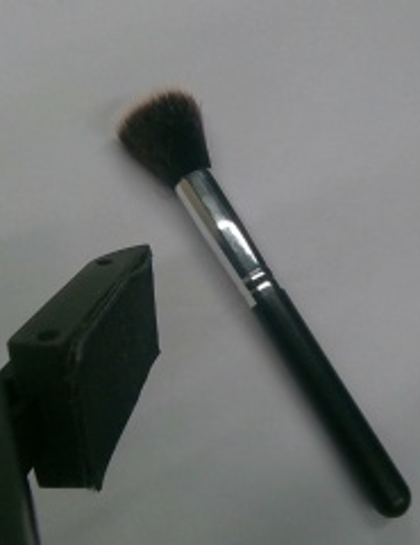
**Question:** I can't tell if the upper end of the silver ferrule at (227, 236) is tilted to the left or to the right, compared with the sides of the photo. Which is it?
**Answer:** left

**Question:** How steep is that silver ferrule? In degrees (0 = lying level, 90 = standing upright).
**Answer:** 2°

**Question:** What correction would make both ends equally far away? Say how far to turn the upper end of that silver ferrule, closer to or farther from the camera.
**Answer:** turn it 15° closer to the camera

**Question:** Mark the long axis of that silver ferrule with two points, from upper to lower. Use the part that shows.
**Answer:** (188, 174) and (265, 297)

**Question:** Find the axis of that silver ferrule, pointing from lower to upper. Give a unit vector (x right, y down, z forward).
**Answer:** x=-0.51, y=-0.83, z=0.22

